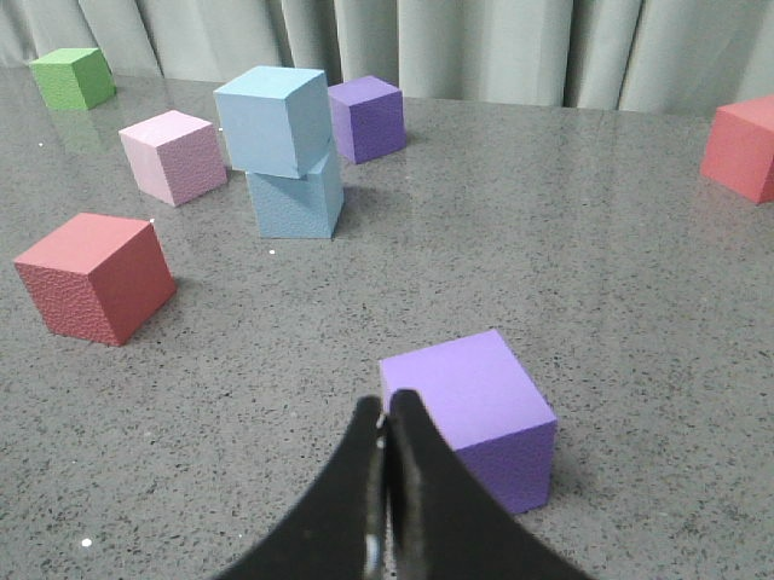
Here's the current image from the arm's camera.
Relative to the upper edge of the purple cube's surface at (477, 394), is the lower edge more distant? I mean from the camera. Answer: no
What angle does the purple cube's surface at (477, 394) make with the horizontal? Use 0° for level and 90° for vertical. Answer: 1°
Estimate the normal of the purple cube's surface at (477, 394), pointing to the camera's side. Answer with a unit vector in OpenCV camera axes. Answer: (-0.07, -0.78, -0.62)
